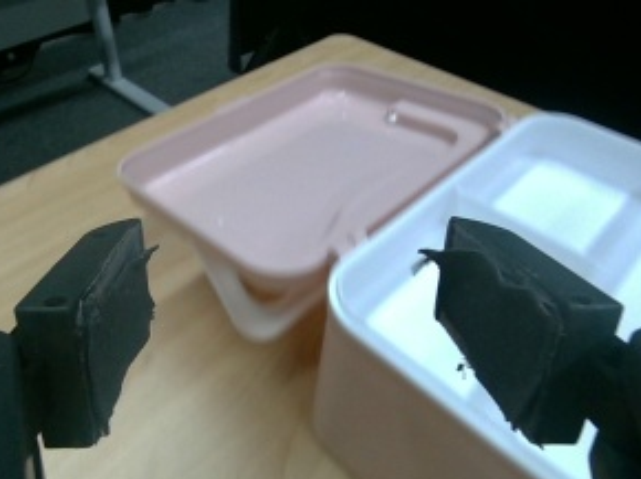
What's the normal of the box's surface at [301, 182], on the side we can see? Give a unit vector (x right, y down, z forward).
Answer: x=0.00, y=-0.76, z=-0.65
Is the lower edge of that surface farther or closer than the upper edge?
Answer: closer
